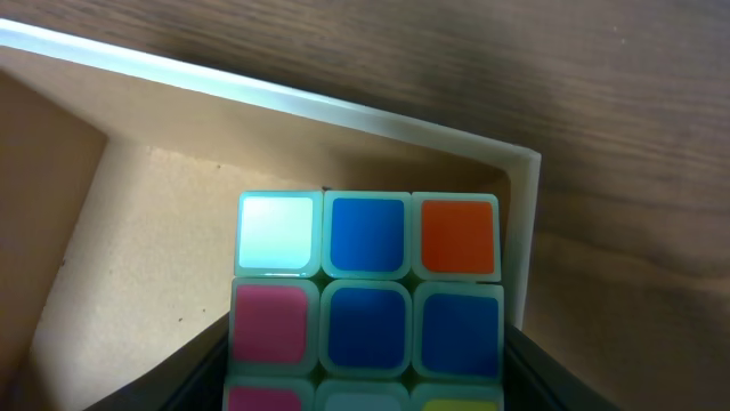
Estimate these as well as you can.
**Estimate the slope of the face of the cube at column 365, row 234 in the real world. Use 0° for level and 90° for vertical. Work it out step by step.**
Normal (right, down, forward): (0.01, -0.22, -0.97)
Up: (0.10, -0.19, -0.98)
Result: 5°

